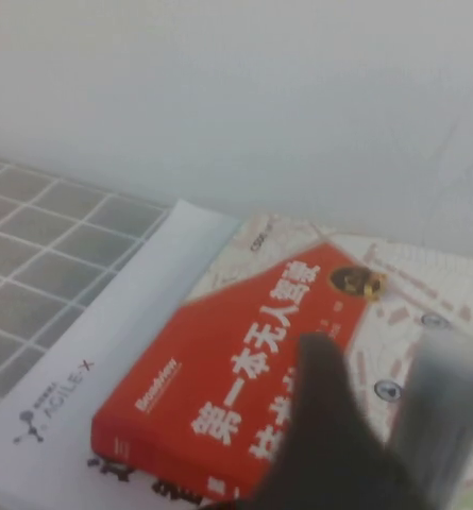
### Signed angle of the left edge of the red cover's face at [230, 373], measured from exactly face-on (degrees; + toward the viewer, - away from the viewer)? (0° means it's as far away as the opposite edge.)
3

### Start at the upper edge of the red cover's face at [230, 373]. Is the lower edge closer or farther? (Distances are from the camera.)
Closer

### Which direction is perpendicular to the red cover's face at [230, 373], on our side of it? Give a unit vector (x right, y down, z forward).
[0.04, -0.84, -0.54]

